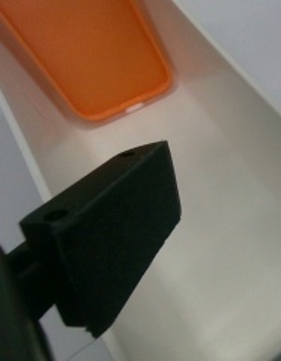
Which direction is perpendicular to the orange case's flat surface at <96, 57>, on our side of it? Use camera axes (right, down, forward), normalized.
x=0.15, y=0.42, z=-0.89

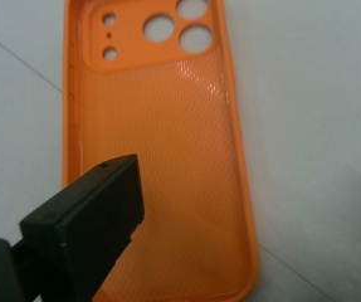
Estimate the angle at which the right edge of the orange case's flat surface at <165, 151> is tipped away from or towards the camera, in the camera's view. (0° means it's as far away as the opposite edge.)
towards the camera by 21°

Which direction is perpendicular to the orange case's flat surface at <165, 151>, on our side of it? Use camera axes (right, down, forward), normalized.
x=-0.30, y=-0.23, z=-0.92

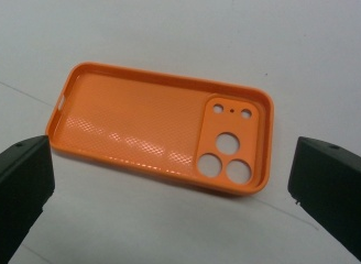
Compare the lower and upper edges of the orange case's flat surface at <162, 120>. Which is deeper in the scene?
the upper edge

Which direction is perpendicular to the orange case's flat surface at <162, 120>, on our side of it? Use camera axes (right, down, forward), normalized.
x=0.05, y=-0.35, z=-0.94

